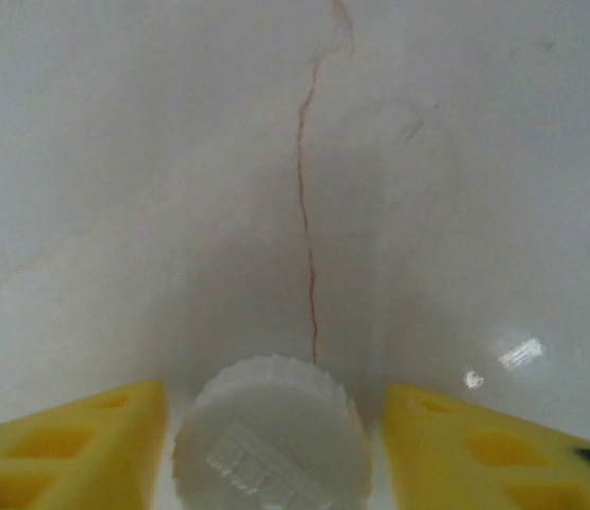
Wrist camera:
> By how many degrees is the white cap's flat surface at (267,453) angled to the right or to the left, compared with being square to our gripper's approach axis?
4° left
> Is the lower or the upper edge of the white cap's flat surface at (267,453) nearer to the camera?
upper
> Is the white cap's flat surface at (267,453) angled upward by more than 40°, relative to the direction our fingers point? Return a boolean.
false
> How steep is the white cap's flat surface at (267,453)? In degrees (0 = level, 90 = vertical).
2°
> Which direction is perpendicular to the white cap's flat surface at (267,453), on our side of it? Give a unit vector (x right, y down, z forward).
[-0.01, 0.10, -0.99]
